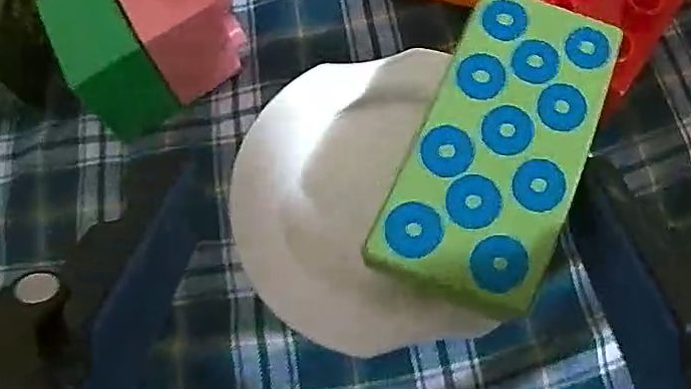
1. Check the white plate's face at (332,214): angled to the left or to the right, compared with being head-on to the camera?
left
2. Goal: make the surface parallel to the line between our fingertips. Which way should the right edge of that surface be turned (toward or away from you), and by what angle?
turn it 6 degrees away from me
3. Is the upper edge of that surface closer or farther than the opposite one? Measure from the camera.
farther
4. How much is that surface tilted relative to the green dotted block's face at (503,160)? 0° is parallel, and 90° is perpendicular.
2 degrees
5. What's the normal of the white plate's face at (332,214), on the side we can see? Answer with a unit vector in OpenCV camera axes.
x=-0.15, y=-0.28, z=-0.95
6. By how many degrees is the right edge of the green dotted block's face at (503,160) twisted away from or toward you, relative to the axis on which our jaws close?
4 degrees toward
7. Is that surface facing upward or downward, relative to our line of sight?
up
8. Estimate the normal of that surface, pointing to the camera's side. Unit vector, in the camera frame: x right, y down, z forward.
x=-0.10, y=-0.28, z=-0.95
